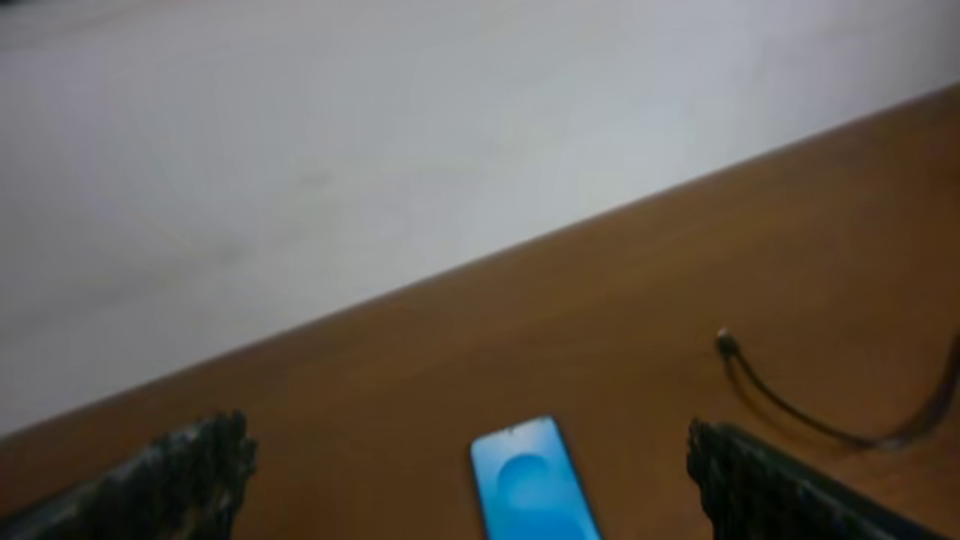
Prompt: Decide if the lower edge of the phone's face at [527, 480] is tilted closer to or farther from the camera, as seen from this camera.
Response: closer

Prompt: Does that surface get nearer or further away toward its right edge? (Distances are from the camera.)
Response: nearer

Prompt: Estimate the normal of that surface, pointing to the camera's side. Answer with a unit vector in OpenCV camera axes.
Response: (-0.29, -0.76, -0.58)

